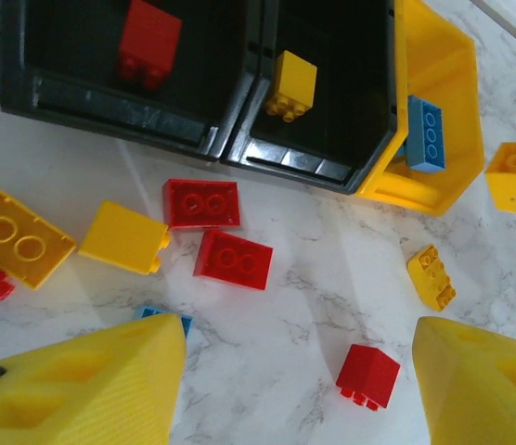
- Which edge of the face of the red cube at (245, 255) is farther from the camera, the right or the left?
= Right.
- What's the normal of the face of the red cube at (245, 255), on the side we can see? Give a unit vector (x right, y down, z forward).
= x=0.41, y=-0.16, z=-0.90
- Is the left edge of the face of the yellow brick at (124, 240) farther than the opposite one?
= No.
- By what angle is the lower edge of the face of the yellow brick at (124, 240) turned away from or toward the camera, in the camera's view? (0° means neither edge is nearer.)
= 7° toward.
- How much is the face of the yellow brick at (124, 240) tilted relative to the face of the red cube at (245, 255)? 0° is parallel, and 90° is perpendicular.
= 3°.
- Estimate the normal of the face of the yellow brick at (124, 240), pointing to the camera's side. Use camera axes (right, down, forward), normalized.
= x=0.46, y=-0.17, z=-0.87
